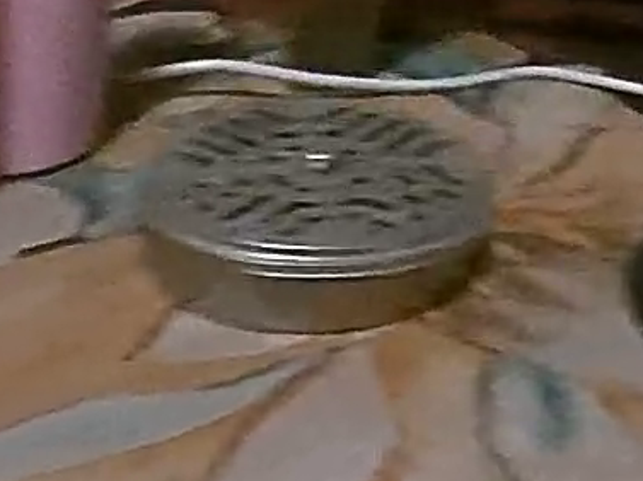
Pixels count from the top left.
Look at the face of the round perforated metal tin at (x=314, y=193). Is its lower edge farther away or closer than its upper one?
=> closer
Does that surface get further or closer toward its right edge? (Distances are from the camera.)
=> further
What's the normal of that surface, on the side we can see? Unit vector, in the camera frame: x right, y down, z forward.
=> [0.11, -0.82, -0.56]
